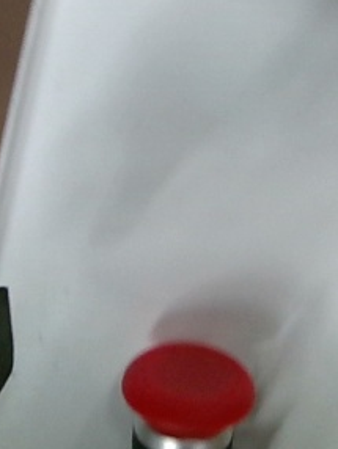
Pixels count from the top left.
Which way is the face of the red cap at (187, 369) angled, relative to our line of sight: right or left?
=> Right.
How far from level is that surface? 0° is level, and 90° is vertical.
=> 58 deg.
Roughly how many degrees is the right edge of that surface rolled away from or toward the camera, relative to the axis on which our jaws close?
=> Away by 11 deg.
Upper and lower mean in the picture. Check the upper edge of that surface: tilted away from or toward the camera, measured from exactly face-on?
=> Away.
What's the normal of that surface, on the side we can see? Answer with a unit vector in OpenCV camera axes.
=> x=0.12, y=-0.64, z=-0.76
